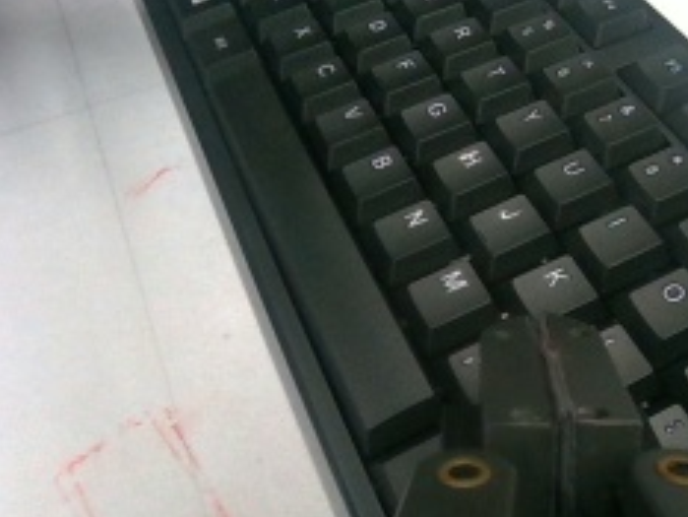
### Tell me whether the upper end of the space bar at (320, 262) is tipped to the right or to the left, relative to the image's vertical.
Left.

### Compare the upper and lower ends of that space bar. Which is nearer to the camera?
Lower.

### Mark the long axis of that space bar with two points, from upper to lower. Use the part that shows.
(224, 62) and (405, 440)

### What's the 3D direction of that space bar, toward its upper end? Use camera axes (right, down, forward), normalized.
x=-0.35, y=-0.70, z=0.62

